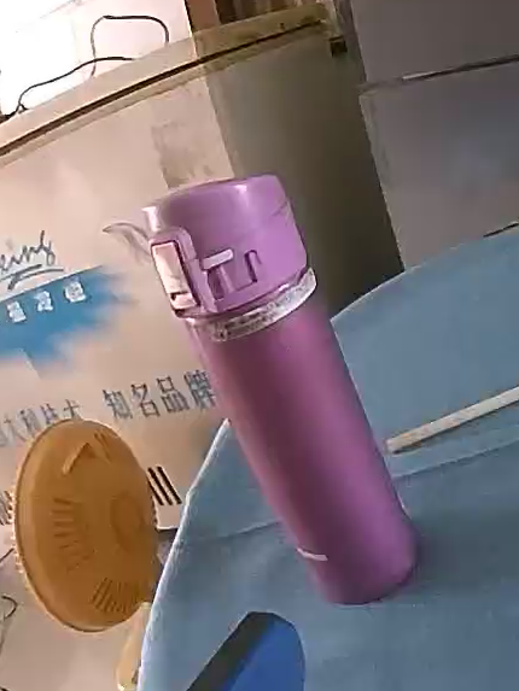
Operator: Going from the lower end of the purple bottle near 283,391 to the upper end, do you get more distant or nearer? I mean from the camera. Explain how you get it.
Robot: Ends: upper 199,179; lower 386,596
Axis, lower to upper (right, down, forward): x=-0.37, y=-0.81, z=-0.45
Result: nearer
